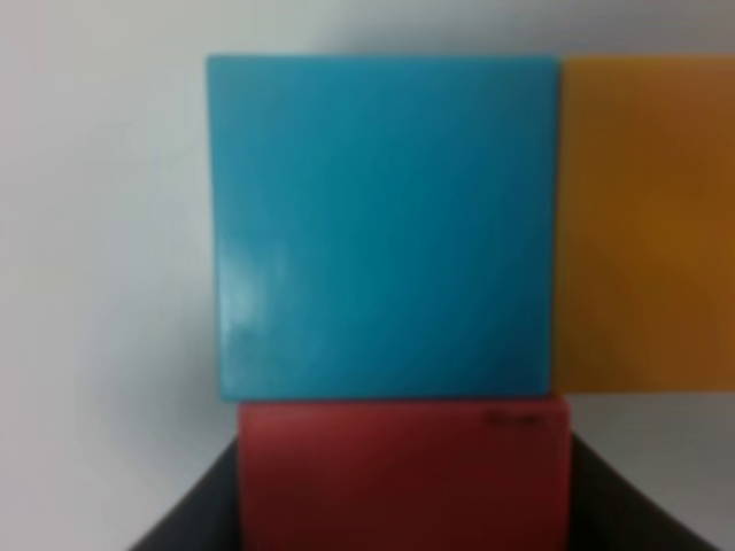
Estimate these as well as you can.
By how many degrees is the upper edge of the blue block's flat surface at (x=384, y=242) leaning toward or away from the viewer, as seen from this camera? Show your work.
Normal (right, down, forward): (0.05, 0.18, -0.98)
Result: 8° toward
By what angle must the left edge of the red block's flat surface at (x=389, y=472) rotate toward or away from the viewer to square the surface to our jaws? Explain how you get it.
Normal (right, down, forward): (0.00, 0.16, -0.99)
Line between the fingertips: (1.00, -0.01, 0.00)
Result: 0°
